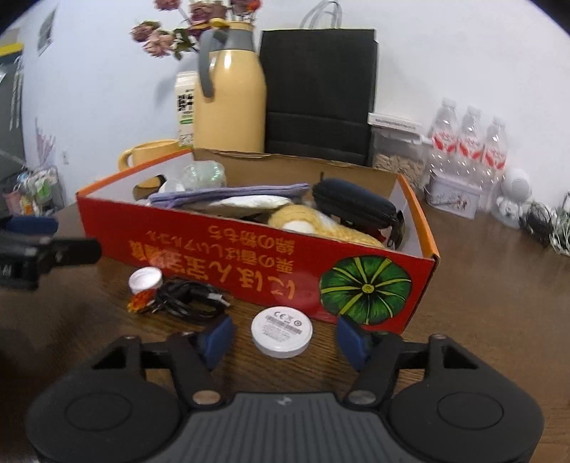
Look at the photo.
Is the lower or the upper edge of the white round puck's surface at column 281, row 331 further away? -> upper
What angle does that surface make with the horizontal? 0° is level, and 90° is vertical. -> 3°
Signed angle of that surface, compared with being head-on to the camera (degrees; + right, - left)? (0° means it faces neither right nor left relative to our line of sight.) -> 2
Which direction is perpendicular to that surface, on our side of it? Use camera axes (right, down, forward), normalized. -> [0.04, -0.86, -0.51]
